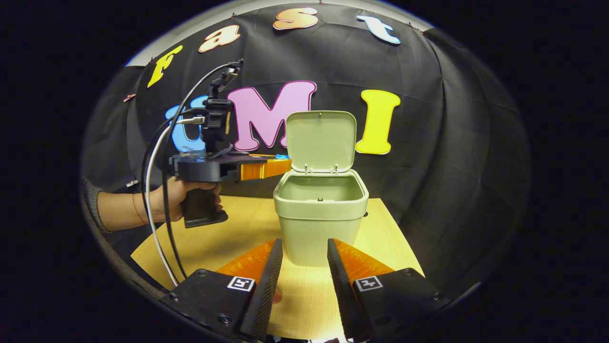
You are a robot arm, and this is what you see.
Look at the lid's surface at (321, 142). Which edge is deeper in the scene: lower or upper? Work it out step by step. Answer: Normal (right, down, forward): (-0.14, 0.46, -0.88)
Result: lower
